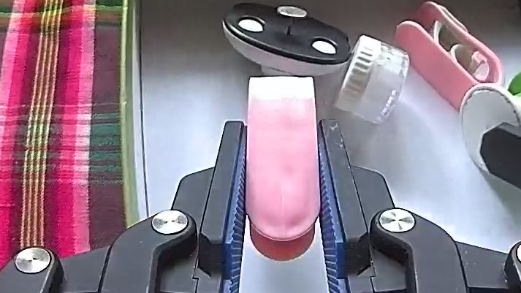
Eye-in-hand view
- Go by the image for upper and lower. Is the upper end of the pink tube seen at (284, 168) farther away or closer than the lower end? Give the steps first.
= Ends: upper (282, 75); lower (285, 260)
Axis, lower to upper (right, down, forward): x=0.01, y=-0.93, z=0.36
Result: farther away
